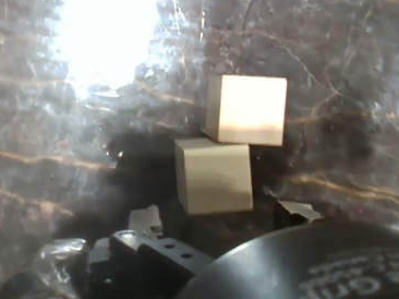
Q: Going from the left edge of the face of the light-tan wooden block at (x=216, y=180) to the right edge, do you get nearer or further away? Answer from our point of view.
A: further away
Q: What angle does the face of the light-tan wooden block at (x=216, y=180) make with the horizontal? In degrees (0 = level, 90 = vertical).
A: 1 degree
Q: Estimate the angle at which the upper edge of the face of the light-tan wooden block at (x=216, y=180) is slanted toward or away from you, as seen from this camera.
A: 10 degrees toward
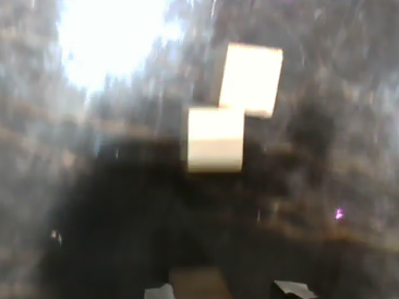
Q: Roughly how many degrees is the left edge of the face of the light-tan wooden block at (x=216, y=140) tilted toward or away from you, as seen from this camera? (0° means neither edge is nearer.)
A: 12 degrees toward
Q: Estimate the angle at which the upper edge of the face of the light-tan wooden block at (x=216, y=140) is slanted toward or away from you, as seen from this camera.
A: 6 degrees toward
